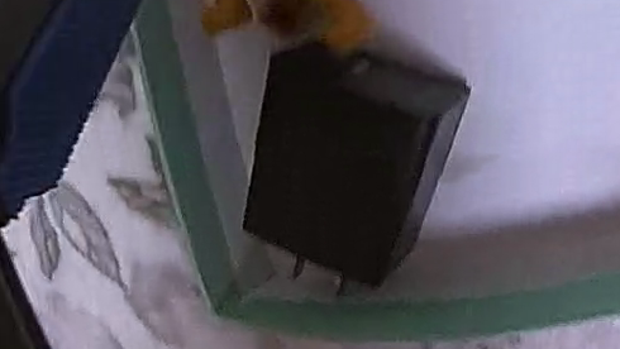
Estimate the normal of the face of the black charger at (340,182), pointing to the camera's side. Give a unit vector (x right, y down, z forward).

[-0.48, 0.33, -0.81]

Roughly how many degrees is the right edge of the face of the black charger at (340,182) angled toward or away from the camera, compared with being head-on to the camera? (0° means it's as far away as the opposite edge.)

Toward by 28 degrees

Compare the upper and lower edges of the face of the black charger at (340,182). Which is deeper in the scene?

Lower

